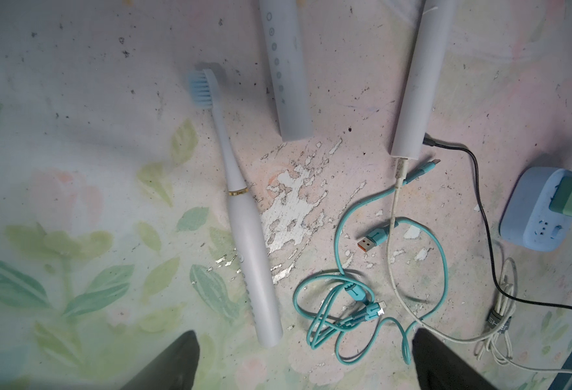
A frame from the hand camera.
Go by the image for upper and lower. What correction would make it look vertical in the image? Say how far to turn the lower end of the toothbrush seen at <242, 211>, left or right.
Turn it 14 degrees left

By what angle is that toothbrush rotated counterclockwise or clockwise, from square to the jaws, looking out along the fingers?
10 degrees counterclockwise

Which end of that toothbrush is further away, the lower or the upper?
Lower

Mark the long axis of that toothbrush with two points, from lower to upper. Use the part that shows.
<275, 345> and <205, 69>

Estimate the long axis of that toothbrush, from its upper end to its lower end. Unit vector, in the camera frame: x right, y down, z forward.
[0.20, 0.96, 0.20]

